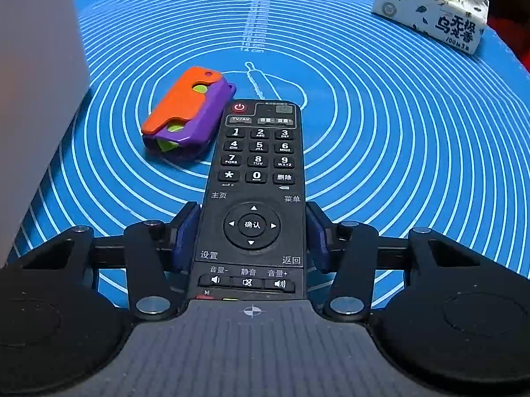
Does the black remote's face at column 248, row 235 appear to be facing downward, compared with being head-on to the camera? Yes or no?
No.

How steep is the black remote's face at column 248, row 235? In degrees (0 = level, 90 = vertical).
9°.

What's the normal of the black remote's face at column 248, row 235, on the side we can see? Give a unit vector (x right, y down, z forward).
(0.01, -0.67, -0.75)

